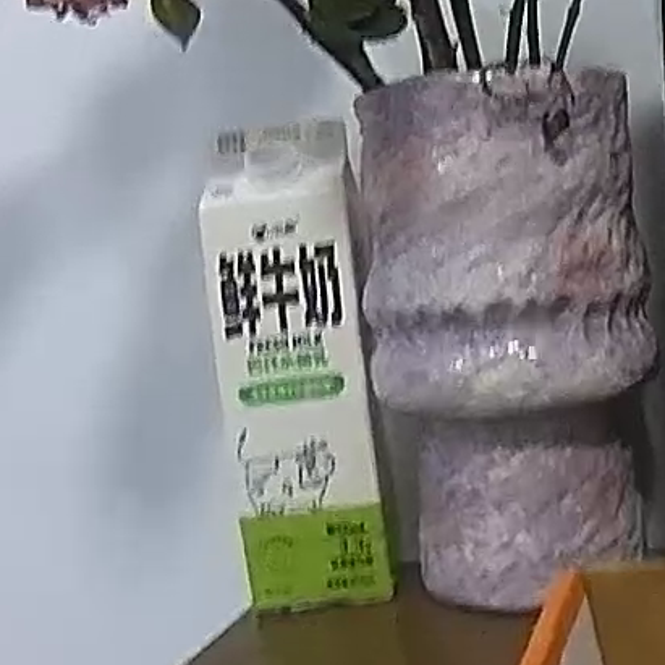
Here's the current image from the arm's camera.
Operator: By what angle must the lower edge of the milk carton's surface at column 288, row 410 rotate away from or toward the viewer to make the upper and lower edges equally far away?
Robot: Turn it 8° toward the viewer
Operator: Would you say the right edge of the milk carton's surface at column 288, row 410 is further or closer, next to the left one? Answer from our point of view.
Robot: Closer
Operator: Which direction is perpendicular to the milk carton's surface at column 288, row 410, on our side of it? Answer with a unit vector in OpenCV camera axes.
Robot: [-0.13, 0.08, -0.99]
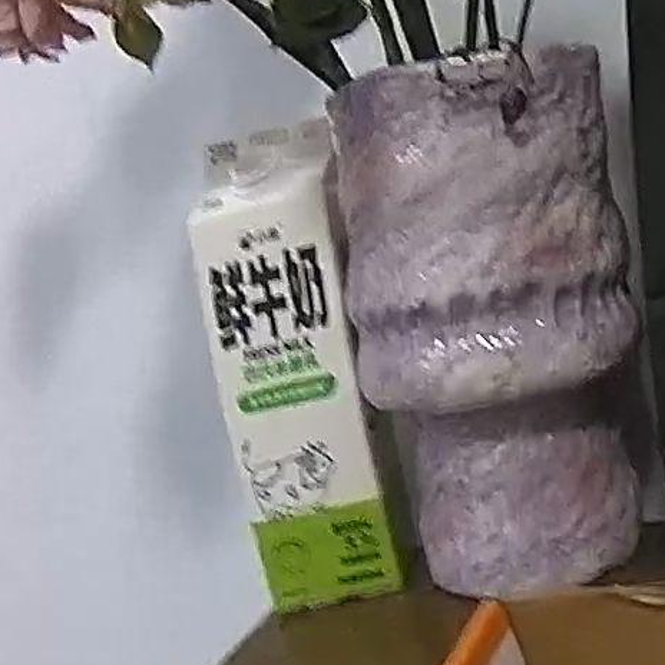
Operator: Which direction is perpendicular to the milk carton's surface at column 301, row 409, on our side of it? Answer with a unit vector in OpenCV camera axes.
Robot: [-0.22, 0.13, -0.97]
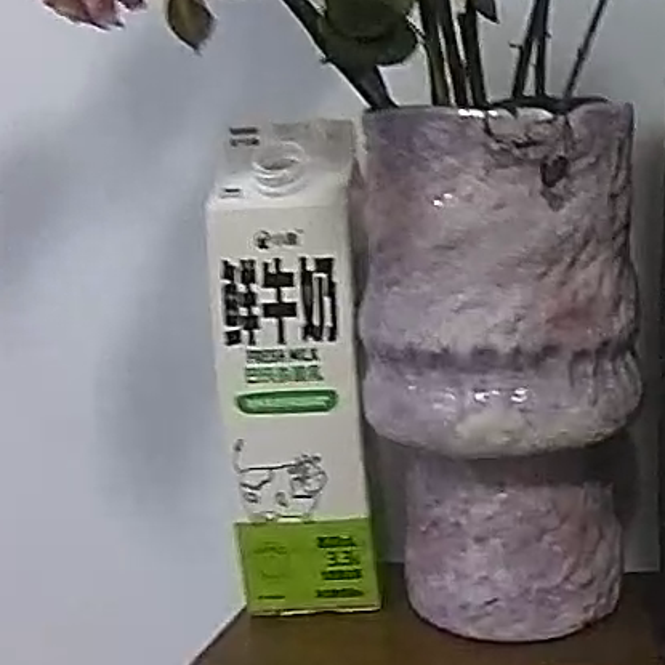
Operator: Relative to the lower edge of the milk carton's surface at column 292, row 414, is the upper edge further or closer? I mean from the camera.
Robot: Closer
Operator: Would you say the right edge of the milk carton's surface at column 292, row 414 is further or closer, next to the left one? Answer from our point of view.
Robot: Closer
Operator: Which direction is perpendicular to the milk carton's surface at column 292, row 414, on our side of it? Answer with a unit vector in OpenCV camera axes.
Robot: [-0.16, 0.18, -0.97]
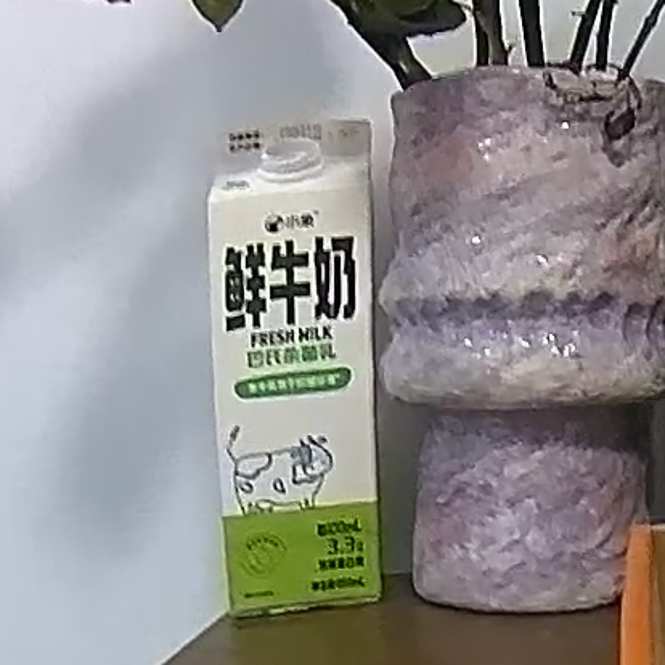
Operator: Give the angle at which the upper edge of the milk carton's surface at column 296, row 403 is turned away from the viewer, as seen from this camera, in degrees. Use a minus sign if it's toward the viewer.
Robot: -3
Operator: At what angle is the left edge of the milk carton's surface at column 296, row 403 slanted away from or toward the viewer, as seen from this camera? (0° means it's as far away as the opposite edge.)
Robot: 4° away
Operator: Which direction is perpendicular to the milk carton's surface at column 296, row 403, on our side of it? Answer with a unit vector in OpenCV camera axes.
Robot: [-0.05, 0.00, -1.00]
